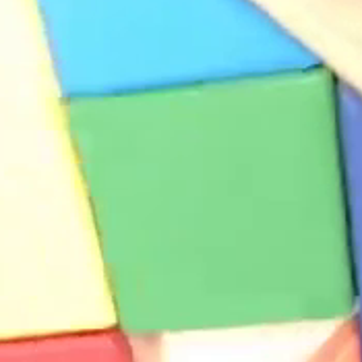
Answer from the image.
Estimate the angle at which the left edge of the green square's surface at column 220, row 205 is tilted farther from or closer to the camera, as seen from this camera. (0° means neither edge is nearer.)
Farther by 7 degrees

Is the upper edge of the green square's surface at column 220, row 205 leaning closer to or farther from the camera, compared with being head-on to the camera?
Closer

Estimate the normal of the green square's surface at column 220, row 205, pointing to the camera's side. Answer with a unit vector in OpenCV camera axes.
x=-0.16, y=0.24, z=-0.96

